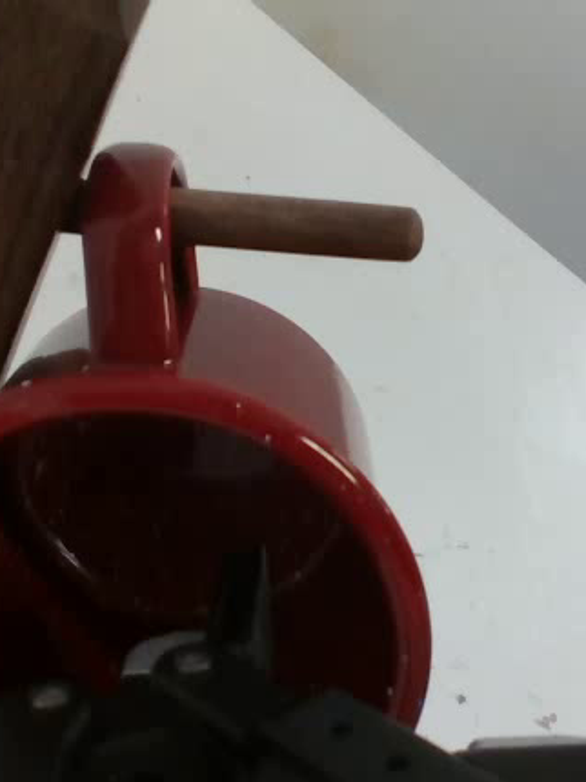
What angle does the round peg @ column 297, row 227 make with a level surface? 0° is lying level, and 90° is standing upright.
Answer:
30°
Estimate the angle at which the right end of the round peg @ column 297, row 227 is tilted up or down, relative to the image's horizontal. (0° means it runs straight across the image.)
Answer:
down by 6°
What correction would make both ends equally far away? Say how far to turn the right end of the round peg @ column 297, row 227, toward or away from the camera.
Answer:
turn it away from the camera by 12°
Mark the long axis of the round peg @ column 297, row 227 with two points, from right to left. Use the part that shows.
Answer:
column 423, row 241 and column 170, row 213
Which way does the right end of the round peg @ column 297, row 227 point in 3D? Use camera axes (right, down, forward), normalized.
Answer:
[0.97, 0.13, -0.20]
